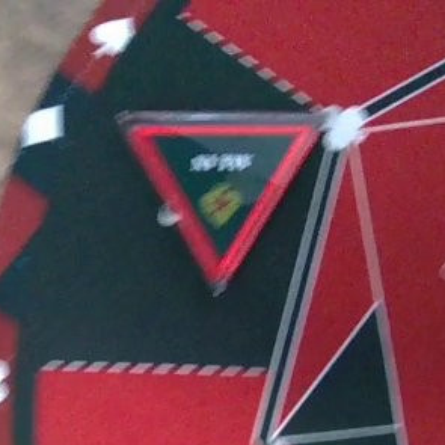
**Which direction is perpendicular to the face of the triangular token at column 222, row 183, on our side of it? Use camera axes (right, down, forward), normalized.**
[0.09, -0.29, -0.95]

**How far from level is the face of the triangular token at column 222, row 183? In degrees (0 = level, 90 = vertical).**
2°.

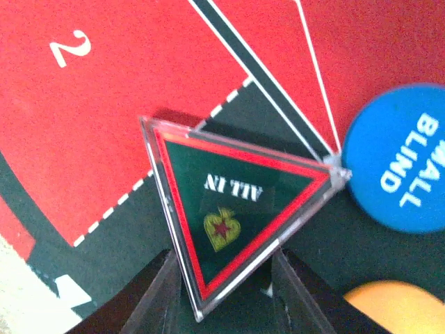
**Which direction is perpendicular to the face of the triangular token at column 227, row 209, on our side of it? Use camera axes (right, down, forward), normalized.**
[-0.04, 0.04, -1.00]

